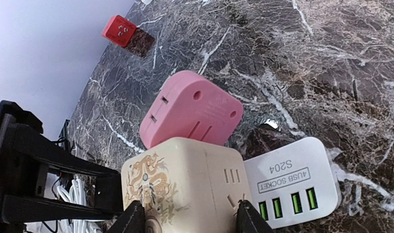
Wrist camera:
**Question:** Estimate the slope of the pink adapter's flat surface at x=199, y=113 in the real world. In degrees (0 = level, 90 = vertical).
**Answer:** 87°

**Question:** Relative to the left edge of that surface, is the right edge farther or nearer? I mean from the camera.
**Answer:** farther

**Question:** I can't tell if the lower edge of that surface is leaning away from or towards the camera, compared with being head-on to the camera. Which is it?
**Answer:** away

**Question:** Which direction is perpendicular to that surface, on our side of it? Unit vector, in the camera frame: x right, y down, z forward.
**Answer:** (0.51, 0.43, -0.75)

